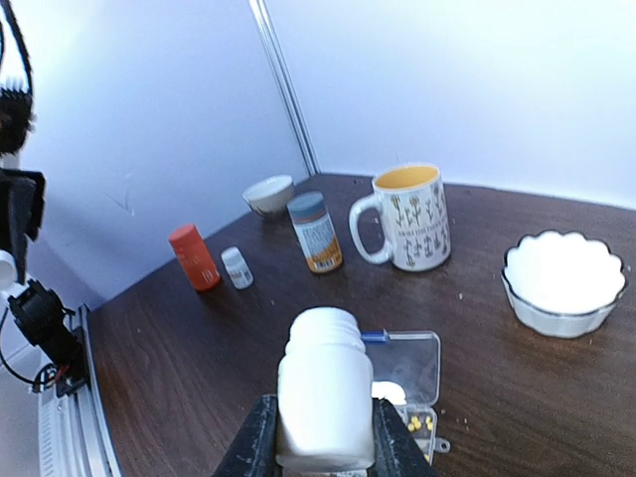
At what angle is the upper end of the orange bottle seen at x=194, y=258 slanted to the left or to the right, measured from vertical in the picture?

left by 27 degrees

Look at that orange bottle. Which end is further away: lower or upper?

lower

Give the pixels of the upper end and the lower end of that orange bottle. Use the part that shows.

x=179, y=227 and x=210, y=288

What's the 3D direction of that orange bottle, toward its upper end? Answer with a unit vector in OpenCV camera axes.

x=-0.29, y=-0.86, z=-0.43

